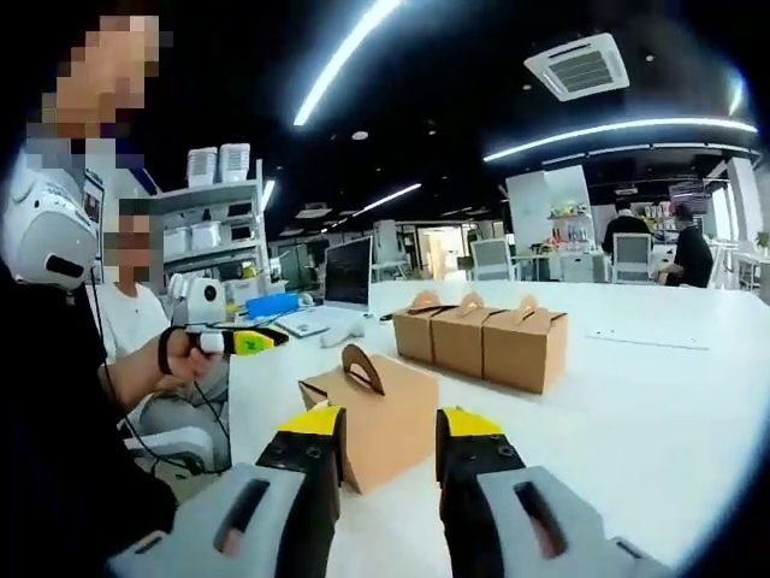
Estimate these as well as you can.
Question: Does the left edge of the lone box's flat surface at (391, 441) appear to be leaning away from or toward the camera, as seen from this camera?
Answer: toward

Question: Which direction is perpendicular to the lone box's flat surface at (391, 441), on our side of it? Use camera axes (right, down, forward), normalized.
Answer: (0.57, 0.01, -0.82)

